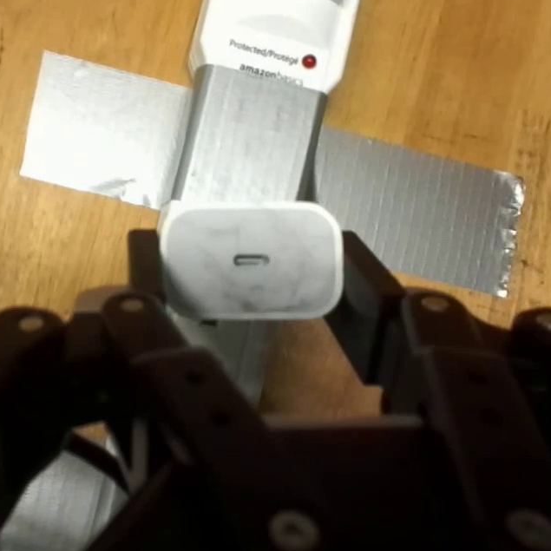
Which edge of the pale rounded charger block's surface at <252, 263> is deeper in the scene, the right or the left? the right edge
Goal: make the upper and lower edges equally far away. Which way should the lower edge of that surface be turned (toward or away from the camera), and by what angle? turn it 2° toward the camera
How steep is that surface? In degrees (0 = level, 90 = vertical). 9°
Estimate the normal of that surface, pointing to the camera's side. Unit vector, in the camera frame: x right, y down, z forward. (0.18, 0.05, -0.98)
